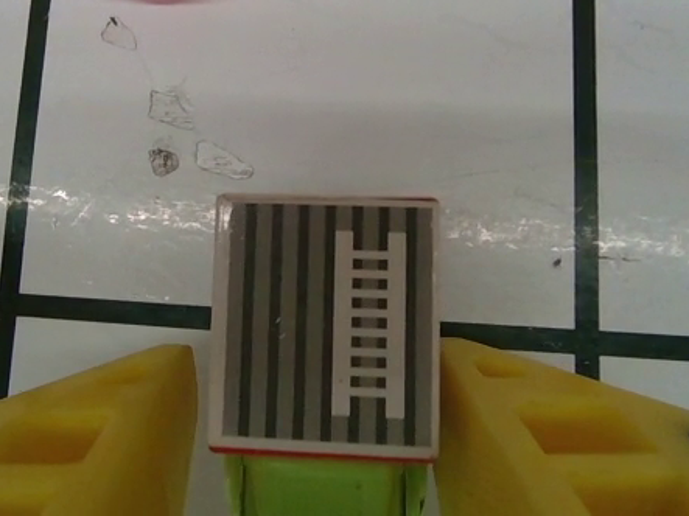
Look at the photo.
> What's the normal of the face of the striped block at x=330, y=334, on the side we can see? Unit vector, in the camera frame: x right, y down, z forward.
[0.01, 0.05, -1.00]
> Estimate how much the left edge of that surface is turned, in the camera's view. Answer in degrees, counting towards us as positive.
-1
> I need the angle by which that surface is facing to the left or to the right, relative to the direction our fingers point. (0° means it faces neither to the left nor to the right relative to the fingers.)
4 degrees left
